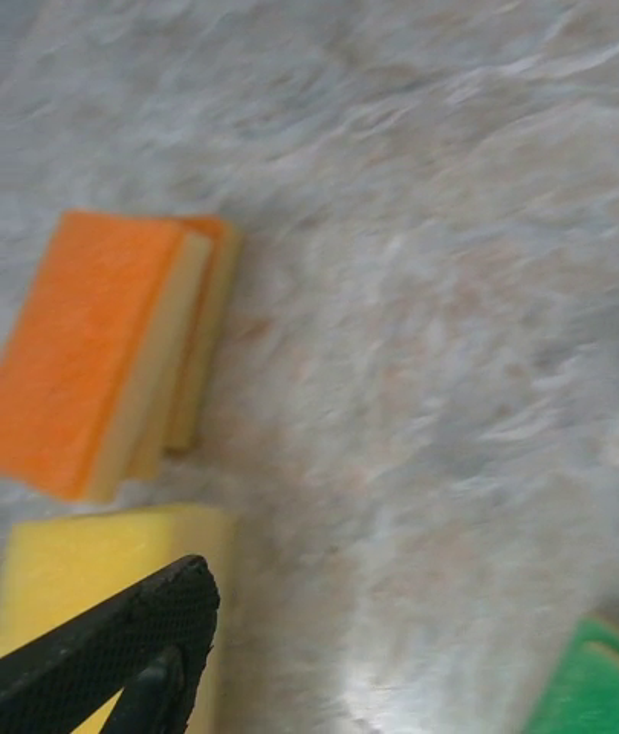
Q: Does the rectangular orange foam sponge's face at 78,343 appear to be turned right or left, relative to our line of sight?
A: left
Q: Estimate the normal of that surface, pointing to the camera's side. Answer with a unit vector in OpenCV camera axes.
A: (-0.53, -0.27, -0.80)
